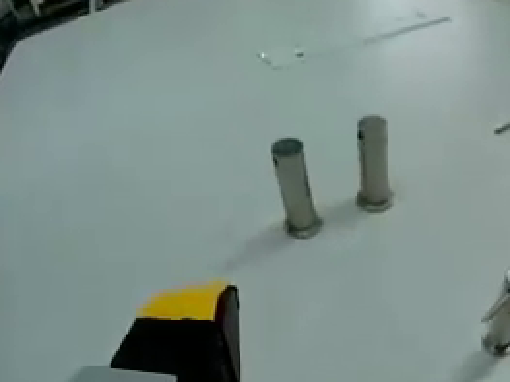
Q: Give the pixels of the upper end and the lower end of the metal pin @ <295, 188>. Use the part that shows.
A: <285, 138> and <306, 238>
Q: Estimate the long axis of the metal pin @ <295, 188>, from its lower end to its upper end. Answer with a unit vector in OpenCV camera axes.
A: [-0.21, -0.76, -0.62]
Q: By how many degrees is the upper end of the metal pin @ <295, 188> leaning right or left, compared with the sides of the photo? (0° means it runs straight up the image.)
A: 12° left.
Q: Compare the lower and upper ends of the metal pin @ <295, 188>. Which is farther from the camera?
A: Lower.
